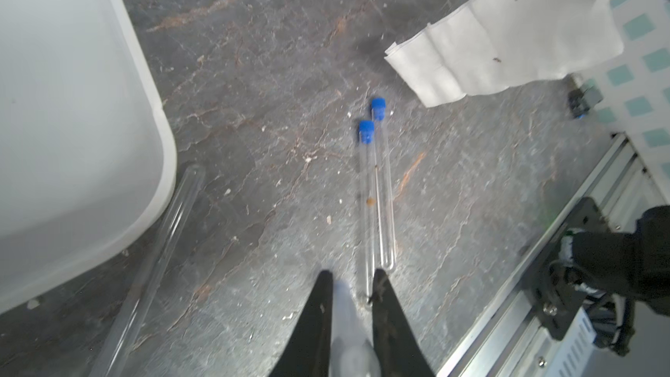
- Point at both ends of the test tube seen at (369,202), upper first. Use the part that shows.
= (366,120) and (372,297)
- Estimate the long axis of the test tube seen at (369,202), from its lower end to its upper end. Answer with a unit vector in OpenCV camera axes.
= (0.00, -0.99, 0.13)
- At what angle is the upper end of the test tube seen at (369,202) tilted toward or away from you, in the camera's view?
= Away from me by 5°
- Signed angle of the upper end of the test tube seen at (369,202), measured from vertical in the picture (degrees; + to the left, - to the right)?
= 2
